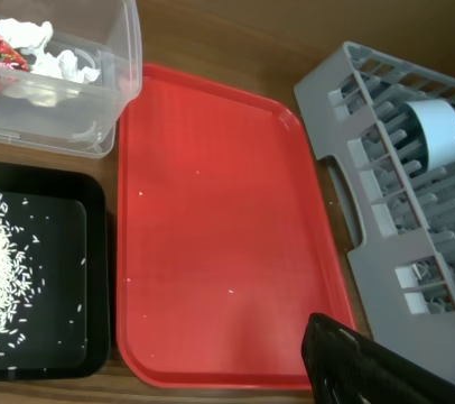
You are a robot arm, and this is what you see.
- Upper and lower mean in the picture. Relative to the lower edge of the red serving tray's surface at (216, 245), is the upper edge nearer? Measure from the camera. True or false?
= False.
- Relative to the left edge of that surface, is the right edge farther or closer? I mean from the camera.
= Farther.
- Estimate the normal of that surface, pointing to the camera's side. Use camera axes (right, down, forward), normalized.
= x=0.54, y=-0.44, z=-0.72
